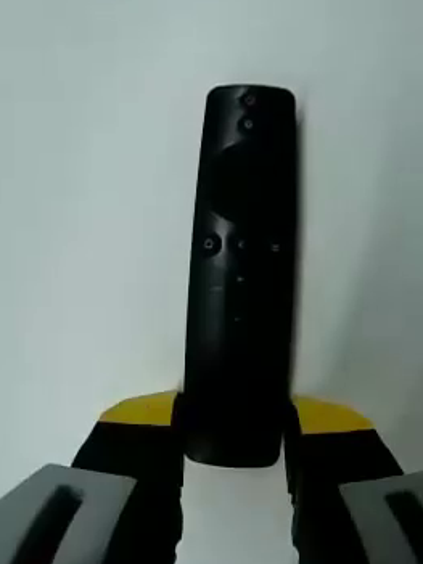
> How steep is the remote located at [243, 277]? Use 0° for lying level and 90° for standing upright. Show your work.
Ends: upper [249, 85]; lower [235, 467]
Axis, lower to upper (right, down, forward): (0.04, -1.00, -0.01)
Up: (-0.11, -0.02, -0.99)
Result: 2°
